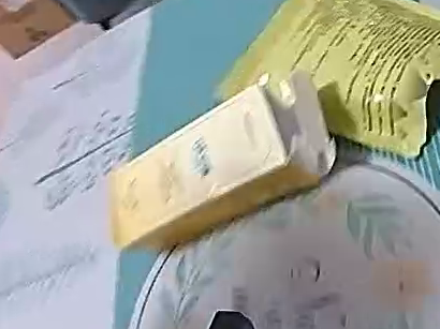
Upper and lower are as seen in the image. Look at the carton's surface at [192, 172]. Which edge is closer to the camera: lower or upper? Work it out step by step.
Normal (right, down, forward): x=-0.52, y=-0.29, z=-0.81
Result: Lower.

